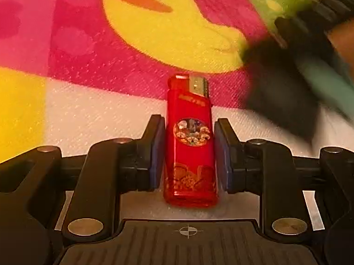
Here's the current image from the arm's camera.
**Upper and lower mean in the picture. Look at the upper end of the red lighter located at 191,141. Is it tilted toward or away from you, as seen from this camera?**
Away from me.

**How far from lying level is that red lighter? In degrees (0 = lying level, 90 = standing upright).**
3°.

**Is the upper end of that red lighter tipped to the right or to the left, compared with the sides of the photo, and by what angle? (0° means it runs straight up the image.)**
To the left by 1°.

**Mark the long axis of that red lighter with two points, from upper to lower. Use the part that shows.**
190,74 and 192,207

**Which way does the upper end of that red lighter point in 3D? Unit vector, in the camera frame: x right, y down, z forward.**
x=0.02, y=-0.80, z=0.60

